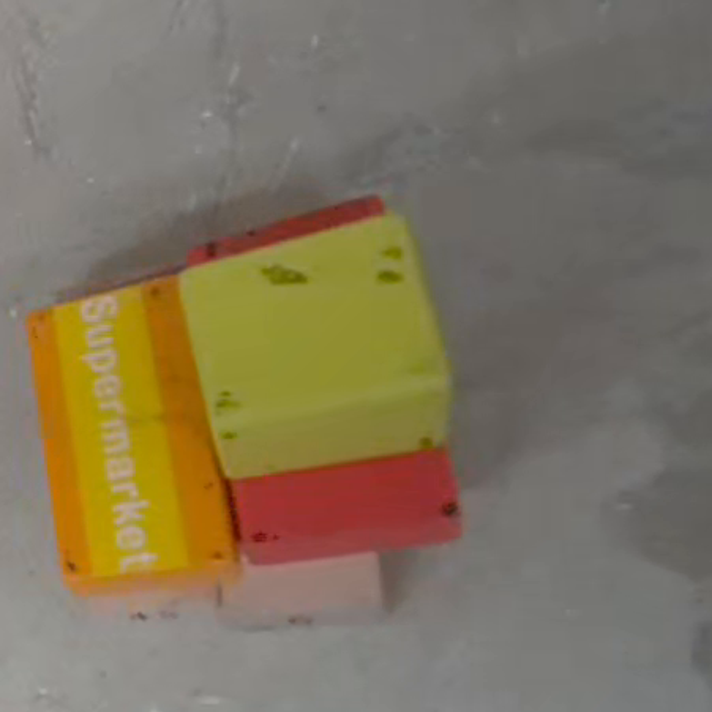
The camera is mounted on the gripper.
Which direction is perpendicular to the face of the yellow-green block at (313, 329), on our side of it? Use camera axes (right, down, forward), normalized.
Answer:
x=-0.05, y=-0.35, z=-0.94
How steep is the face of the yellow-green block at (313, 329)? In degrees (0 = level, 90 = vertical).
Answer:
2 degrees
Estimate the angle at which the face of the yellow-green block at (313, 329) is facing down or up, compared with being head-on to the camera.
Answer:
22 degrees up
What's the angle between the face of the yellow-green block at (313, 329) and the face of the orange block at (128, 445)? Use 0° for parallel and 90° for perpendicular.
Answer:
2 degrees
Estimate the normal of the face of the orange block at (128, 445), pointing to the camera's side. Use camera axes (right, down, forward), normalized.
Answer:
x=-0.03, y=-0.37, z=-0.93
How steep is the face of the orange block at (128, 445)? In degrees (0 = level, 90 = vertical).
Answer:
0 degrees
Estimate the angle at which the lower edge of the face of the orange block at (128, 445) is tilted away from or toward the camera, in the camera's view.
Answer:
19 degrees toward
